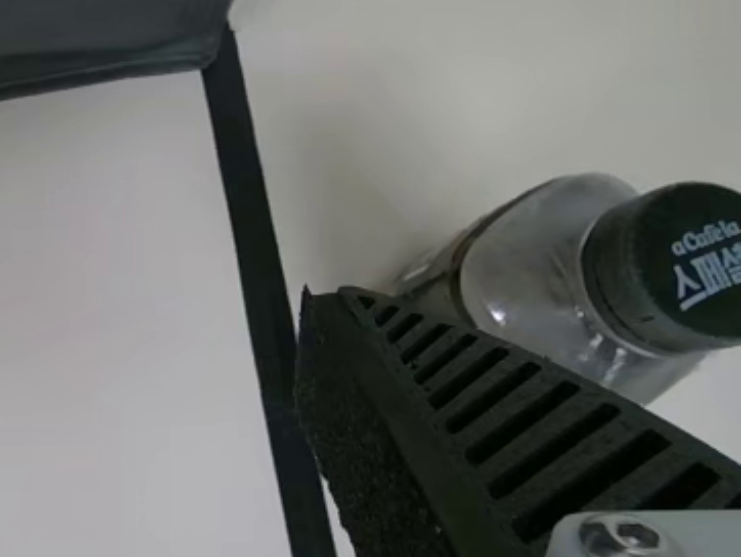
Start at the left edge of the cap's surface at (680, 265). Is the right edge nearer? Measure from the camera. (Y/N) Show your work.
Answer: Normal (right, down, forward): [0.34, -0.20, -0.92]
Result: N
